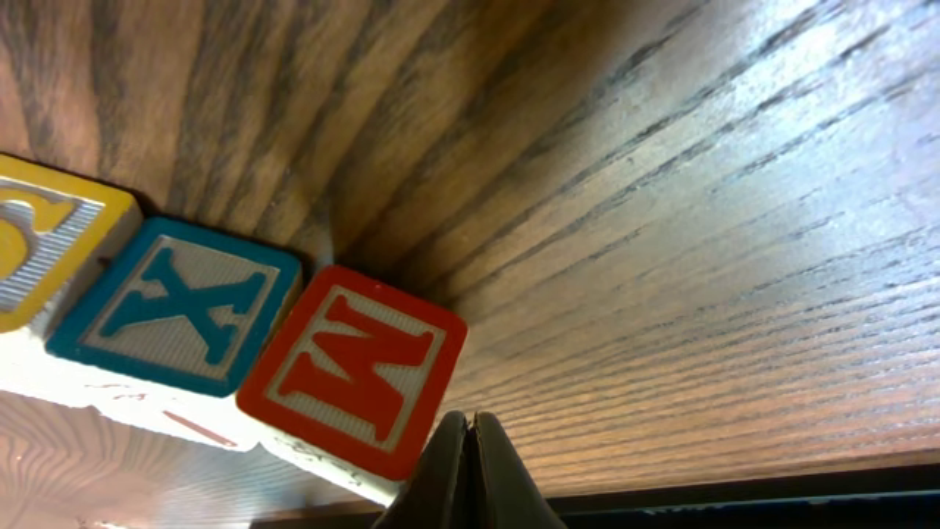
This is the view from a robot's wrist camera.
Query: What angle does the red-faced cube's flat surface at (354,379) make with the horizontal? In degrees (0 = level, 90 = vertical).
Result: 84°
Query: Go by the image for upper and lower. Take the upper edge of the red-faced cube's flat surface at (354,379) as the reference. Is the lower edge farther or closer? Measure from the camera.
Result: closer
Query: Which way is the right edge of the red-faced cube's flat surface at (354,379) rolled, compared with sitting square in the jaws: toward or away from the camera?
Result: away
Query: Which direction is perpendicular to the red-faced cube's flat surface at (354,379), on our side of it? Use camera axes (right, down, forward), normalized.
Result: (0.25, -0.49, -0.83)
